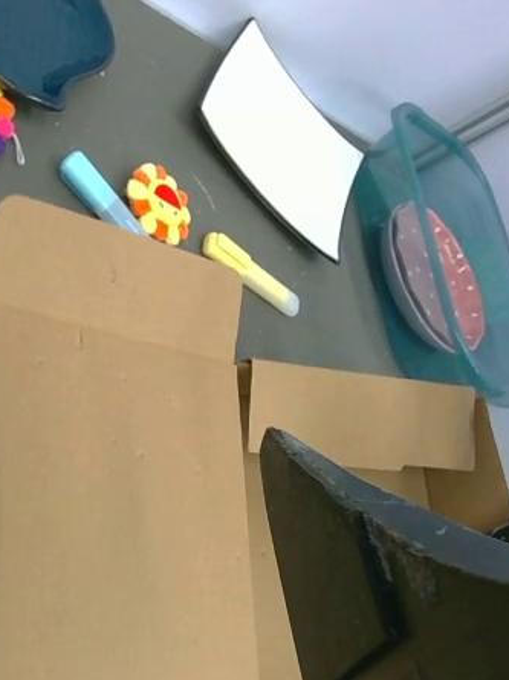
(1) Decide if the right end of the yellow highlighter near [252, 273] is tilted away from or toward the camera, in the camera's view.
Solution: away
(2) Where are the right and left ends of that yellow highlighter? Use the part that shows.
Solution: [298, 313] and [207, 235]
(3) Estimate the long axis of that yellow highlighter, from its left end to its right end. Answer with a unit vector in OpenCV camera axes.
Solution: (0.61, 0.49, 0.62)
